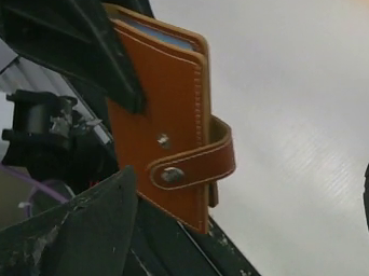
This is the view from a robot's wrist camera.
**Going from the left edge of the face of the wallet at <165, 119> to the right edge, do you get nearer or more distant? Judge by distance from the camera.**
nearer

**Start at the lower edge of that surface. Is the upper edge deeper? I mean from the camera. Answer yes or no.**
no

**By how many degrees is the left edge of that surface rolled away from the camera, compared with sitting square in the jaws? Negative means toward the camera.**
36

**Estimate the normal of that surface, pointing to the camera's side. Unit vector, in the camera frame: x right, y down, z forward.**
(-0.70, 0.41, -0.58)

